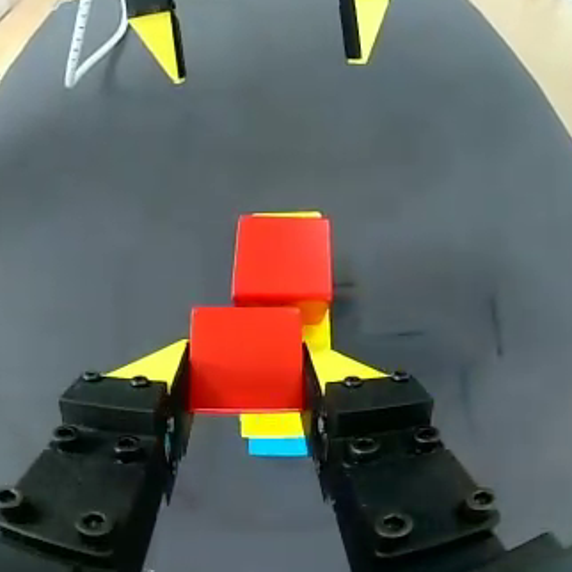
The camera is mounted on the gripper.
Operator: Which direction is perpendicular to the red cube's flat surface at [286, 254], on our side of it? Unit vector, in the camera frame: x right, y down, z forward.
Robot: (0.04, -0.35, -0.94)
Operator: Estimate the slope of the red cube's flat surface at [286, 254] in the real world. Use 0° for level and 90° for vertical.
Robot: 1 degree
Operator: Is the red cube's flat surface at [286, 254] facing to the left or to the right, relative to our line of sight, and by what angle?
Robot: 2 degrees right
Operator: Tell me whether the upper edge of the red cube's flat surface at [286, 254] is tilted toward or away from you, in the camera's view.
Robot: Away
